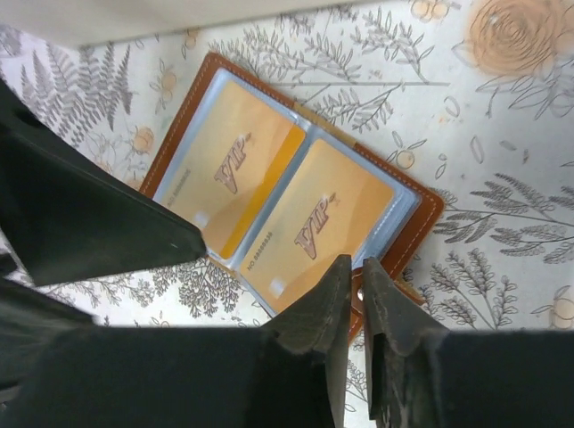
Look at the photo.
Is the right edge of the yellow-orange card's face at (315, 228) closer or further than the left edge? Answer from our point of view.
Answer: Closer
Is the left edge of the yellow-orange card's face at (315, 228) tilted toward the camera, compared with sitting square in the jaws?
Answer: No
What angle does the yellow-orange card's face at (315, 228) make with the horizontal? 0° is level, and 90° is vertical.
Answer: 2 degrees
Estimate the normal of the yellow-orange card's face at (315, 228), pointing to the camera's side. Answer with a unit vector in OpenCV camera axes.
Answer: x=-0.56, y=-0.06, z=-0.83
